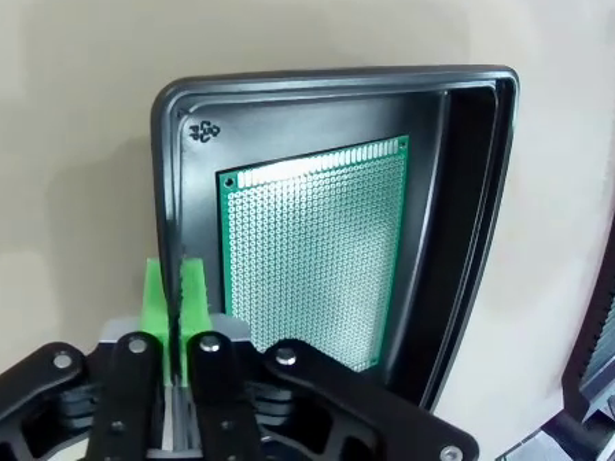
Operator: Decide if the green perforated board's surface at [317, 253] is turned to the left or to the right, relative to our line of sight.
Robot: To the right
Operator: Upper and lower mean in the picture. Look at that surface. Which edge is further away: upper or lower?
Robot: The lower edge
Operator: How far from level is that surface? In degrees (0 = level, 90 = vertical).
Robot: 1 degree
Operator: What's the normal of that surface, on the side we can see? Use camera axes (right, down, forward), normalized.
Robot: x=0.47, y=0.43, z=-0.77
